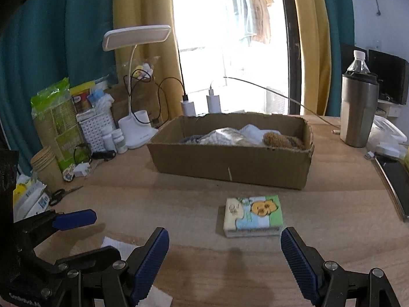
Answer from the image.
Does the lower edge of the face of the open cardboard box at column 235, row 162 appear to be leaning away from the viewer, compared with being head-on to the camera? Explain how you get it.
Normal (right, down, forward): x=-0.37, y=0.63, z=-0.69
Result: Yes

